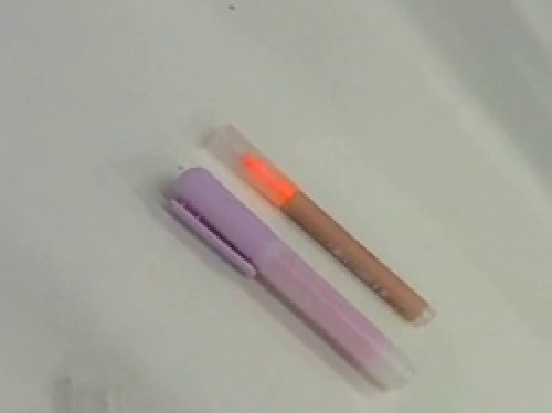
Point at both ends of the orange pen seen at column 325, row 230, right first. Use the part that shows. column 426, row 320 and column 215, row 132
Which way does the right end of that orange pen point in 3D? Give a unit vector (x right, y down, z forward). (0.72, 0.69, -0.06)
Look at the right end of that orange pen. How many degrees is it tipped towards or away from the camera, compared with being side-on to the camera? towards by 1°
